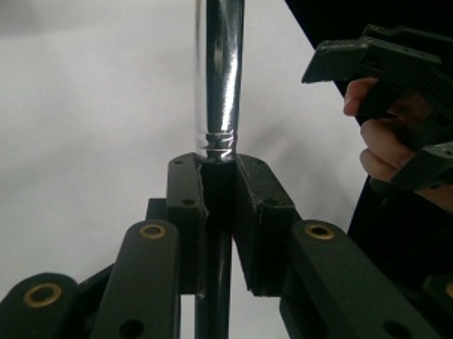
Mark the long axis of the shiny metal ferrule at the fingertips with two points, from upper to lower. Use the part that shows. 221,0 and 215,162
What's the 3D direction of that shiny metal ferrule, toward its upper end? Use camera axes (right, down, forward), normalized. [0.04, -0.99, -0.15]
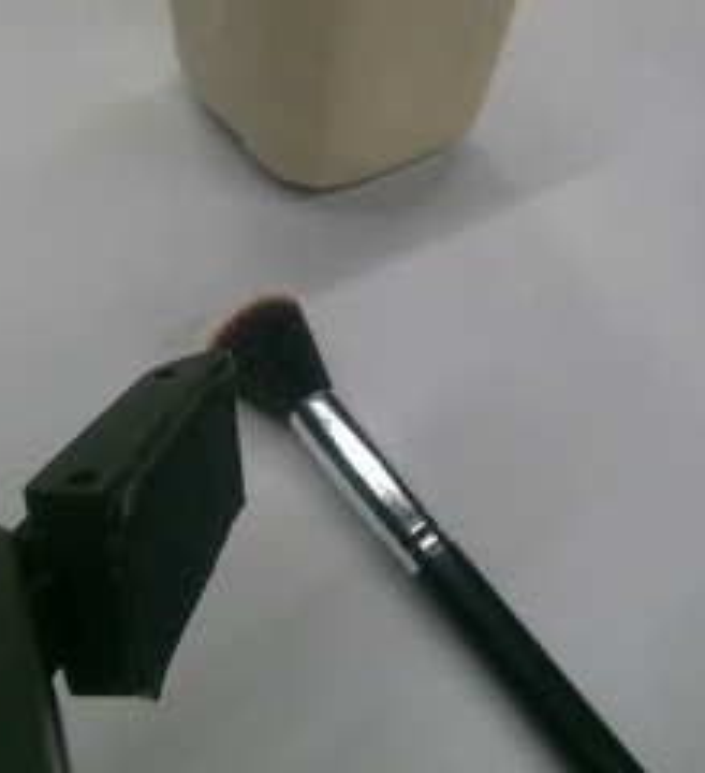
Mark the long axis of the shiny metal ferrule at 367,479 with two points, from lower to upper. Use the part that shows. 431,558 and 304,400
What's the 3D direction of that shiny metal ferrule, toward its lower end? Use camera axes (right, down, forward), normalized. [0.60, 0.72, -0.35]
